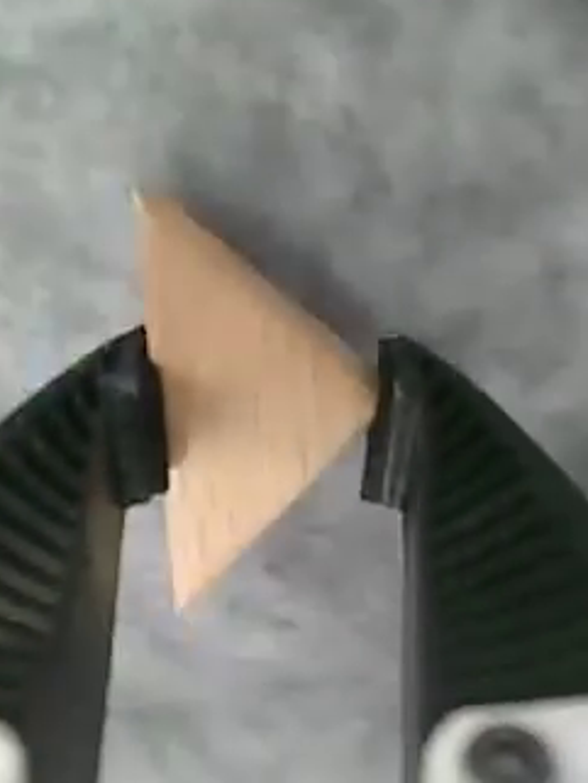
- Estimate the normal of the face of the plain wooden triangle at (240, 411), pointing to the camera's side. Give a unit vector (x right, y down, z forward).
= x=-0.11, y=0.38, z=-0.92
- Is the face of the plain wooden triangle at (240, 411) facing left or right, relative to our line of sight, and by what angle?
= 10° left.
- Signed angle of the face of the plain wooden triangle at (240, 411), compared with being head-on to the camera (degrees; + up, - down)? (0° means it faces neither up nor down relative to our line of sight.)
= -24
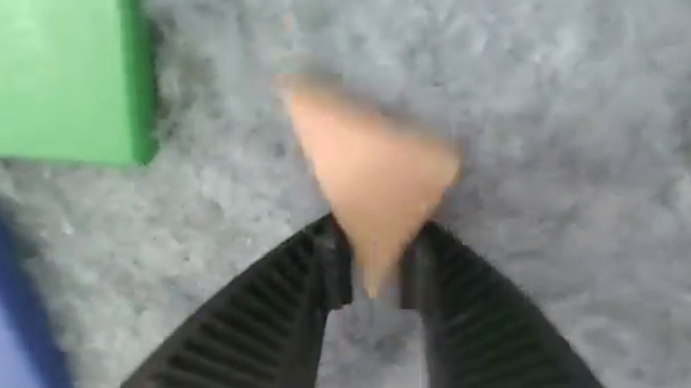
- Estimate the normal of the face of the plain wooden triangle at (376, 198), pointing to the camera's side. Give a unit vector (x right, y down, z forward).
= x=-0.12, y=0.51, z=-0.85
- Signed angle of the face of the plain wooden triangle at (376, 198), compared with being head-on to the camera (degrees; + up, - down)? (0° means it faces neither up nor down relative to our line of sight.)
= -31
